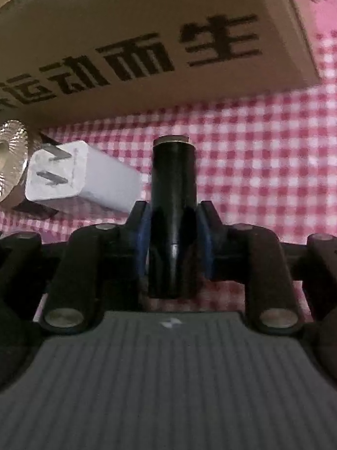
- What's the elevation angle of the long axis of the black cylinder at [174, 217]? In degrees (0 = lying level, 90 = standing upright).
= 8 degrees
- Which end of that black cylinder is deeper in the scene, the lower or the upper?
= the upper end
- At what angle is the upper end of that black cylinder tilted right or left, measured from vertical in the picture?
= 0 degrees
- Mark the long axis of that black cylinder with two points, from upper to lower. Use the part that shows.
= [174, 135] and [174, 298]
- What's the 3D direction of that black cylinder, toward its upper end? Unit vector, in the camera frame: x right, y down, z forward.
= x=0.01, y=-0.94, z=0.33
